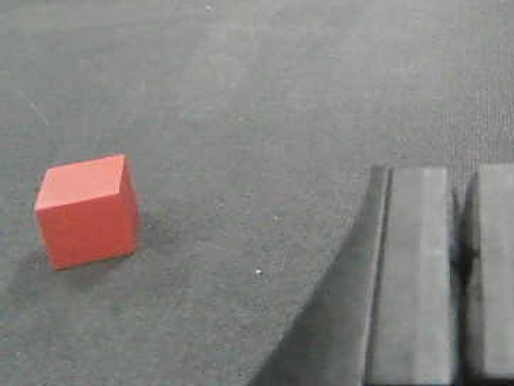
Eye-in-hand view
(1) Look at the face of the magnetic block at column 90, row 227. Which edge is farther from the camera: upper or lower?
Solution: The lower edge
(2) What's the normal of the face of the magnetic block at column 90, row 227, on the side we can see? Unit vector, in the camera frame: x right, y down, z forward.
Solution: [0.11, 0.52, -0.85]
